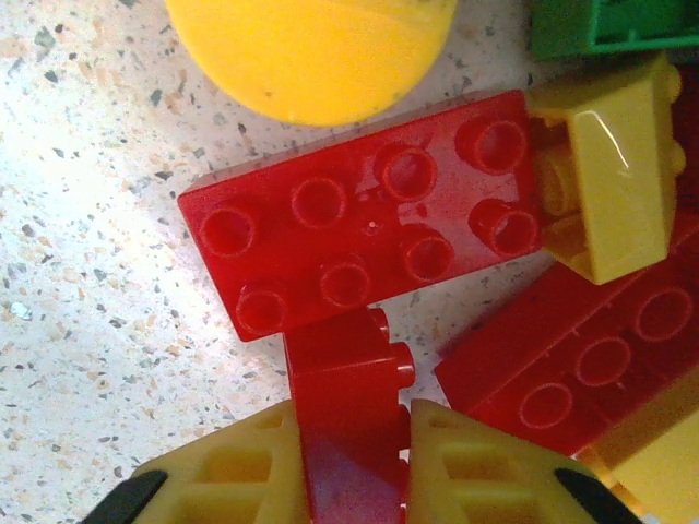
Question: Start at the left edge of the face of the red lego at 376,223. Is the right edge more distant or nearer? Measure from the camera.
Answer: more distant

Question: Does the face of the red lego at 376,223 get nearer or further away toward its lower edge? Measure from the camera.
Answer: further away

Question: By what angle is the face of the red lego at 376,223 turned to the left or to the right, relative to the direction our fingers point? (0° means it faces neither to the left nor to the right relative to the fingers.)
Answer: right by 6 degrees

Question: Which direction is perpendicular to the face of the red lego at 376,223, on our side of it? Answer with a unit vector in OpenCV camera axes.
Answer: (0.09, 0.32, -0.94)

